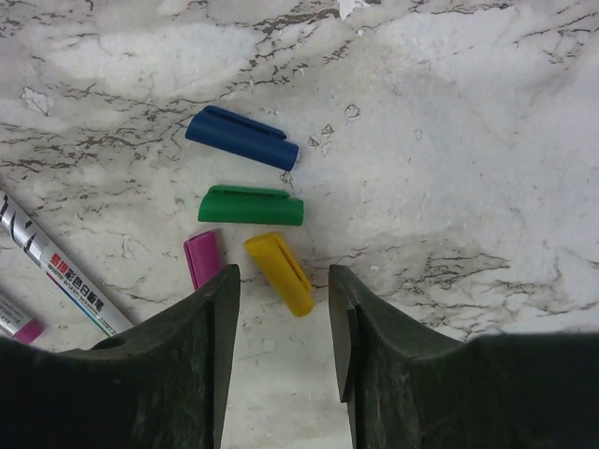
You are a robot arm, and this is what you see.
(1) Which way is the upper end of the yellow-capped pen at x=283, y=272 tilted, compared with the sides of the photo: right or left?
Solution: Left.
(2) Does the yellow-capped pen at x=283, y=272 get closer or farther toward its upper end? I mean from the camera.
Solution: Closer.
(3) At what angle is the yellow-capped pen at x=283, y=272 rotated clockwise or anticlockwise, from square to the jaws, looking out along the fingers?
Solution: 34 degrees anticlockwise.
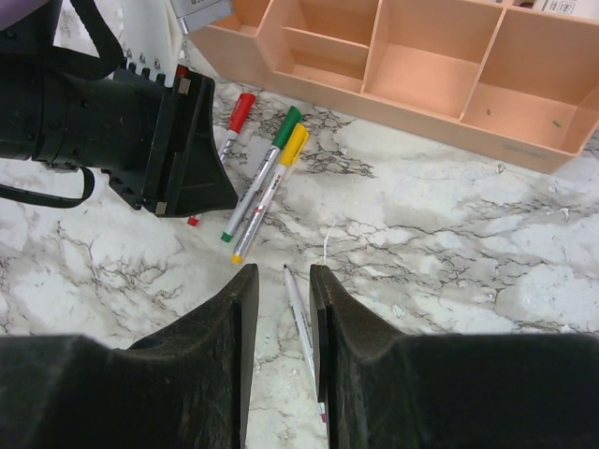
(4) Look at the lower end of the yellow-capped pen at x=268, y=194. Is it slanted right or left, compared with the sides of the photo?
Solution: Left.
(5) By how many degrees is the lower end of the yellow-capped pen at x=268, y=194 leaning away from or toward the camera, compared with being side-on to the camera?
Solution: 5 degrees toward.
